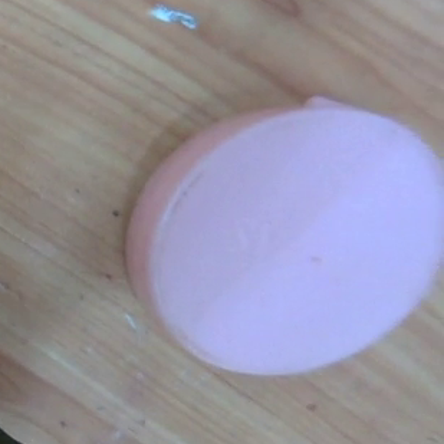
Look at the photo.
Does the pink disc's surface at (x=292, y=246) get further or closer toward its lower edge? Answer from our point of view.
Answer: further
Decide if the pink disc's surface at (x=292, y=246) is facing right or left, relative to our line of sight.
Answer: right
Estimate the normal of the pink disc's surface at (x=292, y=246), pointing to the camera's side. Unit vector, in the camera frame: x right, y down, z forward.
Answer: (0.40, 0.21, -0.89)
